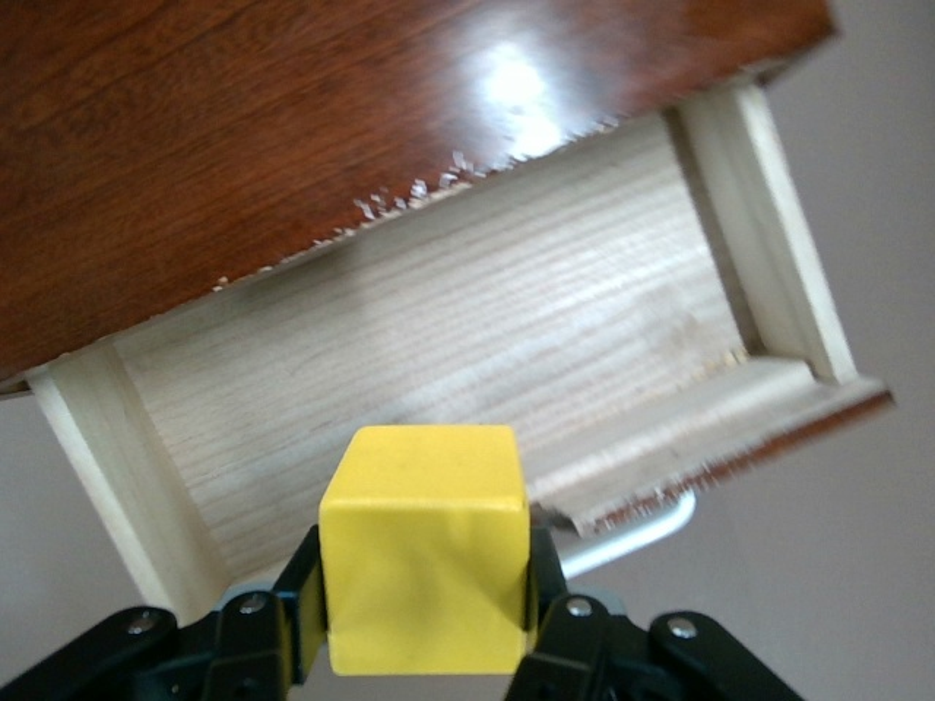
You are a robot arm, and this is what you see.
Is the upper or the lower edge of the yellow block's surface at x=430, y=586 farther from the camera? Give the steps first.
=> Normal (right, down, forward): (-0.01, 0.18, -0.98)
Result: lower
